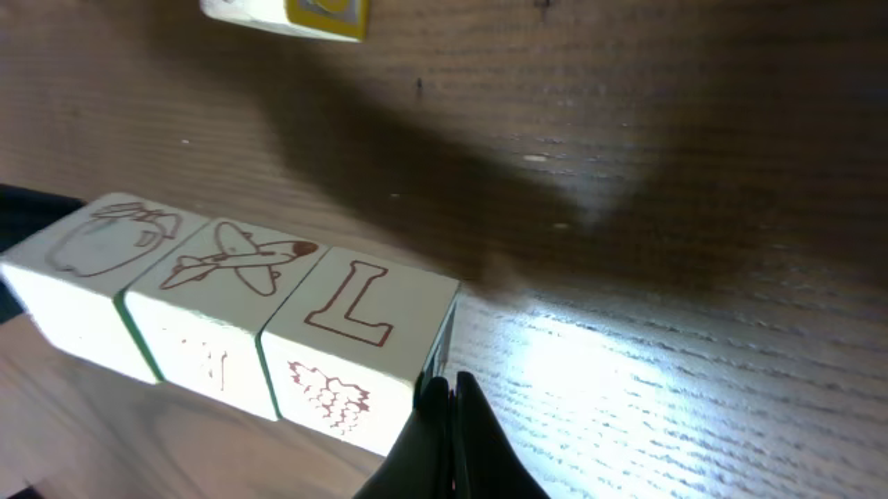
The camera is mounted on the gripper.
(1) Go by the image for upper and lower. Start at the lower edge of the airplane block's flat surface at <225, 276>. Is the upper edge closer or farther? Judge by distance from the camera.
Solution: Farther.
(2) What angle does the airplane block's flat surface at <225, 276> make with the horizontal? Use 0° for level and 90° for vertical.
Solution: 71°.
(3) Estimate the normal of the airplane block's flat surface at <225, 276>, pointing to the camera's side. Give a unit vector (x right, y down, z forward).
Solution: x=0.06, y=-0.78, z=-0.62
